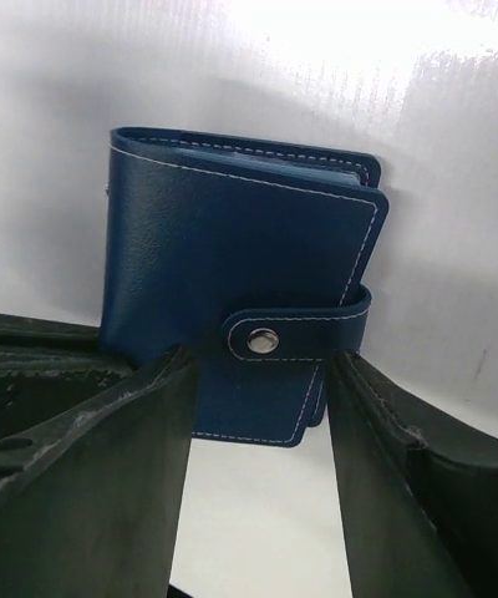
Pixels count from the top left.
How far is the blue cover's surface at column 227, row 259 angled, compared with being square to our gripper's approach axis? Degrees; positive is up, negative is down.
24
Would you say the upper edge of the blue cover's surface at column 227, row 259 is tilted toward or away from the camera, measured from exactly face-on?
Toward.
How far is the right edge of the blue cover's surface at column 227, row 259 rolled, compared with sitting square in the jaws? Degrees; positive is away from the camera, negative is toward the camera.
-3
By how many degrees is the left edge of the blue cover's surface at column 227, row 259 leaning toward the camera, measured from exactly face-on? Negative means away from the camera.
-6
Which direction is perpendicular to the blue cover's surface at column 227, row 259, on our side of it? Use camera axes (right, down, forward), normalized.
(-0.06, 0.43, -0.90)
